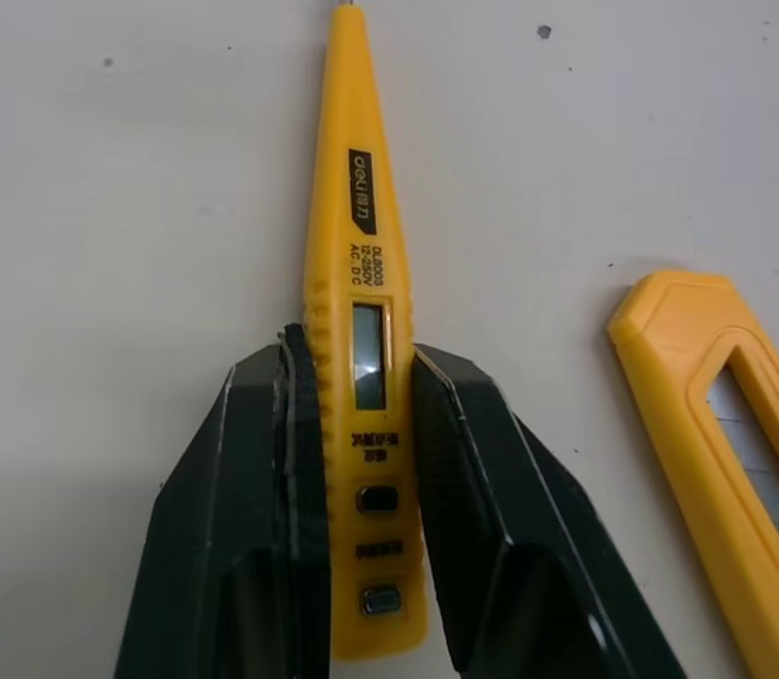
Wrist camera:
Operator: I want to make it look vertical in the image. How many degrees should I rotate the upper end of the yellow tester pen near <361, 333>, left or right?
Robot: Turn it 3 degrees right
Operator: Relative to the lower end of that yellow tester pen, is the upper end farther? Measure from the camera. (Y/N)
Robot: Y
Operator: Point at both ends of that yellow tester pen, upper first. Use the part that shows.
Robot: <343, 5> and <377, 658>
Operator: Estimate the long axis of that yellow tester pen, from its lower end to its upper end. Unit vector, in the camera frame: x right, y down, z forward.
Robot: x=-0.07, y=-0.95, z=0.31
